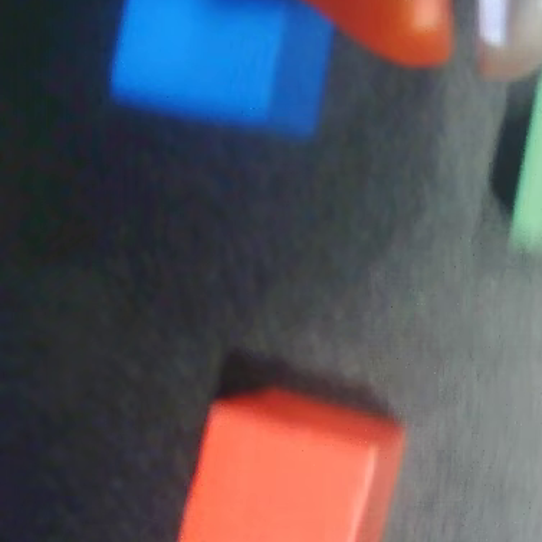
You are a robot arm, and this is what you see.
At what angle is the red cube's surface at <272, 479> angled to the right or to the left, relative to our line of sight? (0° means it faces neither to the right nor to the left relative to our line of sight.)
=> 18° to the left.
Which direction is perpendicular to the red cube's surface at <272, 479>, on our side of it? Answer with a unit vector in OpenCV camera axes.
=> [-0.32, -0.08, -0.94]
